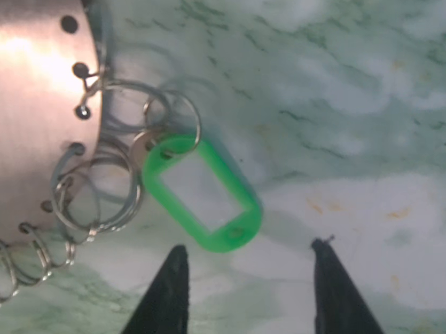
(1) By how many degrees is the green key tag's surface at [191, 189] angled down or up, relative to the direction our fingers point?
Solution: Up by 1°.
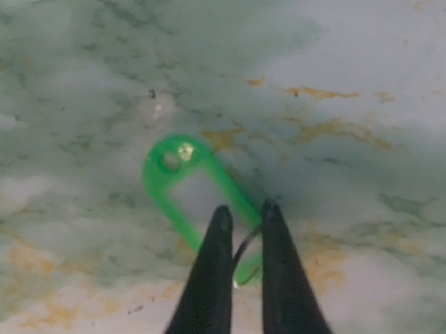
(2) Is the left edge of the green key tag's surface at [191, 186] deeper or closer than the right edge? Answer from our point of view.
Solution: Deeper.
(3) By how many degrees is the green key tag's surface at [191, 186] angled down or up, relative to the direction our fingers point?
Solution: Up by 10°.
